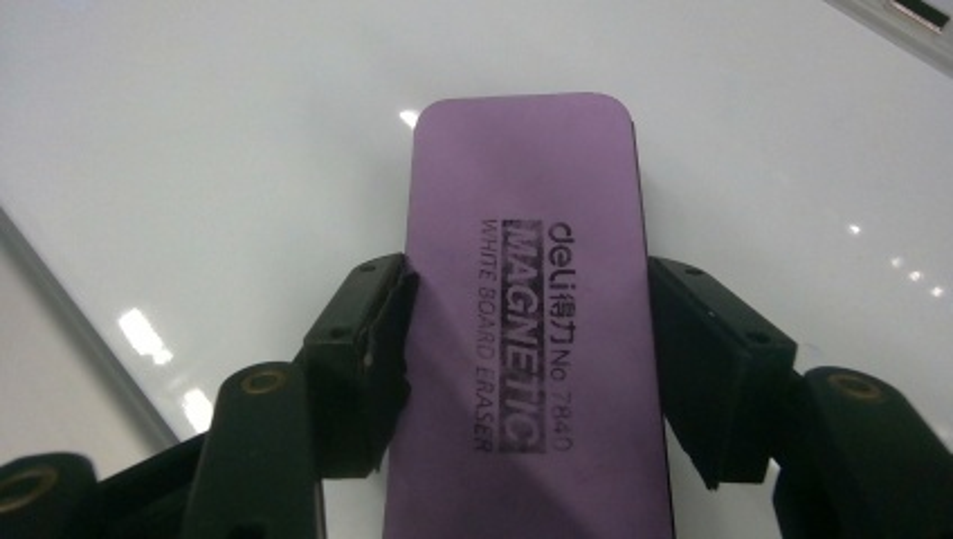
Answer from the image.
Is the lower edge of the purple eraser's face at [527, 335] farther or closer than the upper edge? Closer.
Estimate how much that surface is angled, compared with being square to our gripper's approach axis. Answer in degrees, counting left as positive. 8
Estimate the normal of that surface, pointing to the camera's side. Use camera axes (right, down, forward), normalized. [-0.11, -0.30, -0.95]
